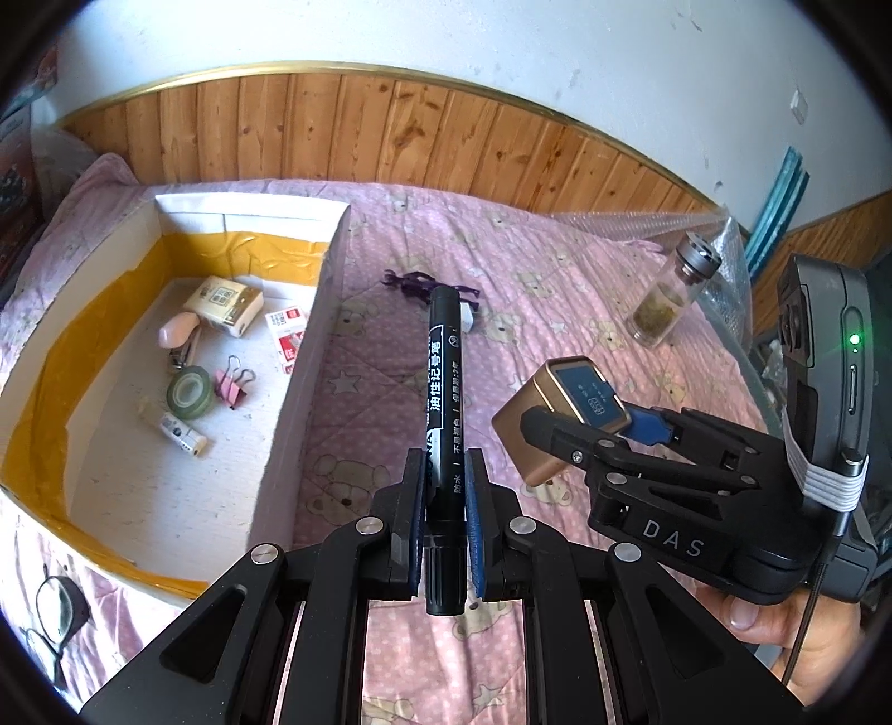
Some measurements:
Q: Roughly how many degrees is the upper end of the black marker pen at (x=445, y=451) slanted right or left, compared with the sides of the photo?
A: 0°
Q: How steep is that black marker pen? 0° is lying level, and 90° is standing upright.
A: 9°
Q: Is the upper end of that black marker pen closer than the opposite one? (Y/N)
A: N
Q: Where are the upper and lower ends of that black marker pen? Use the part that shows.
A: (x=446, y=285) and (x=443, y=615)
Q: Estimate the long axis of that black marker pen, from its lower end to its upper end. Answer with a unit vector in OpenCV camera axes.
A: (0.00, -0.87, 0.50)
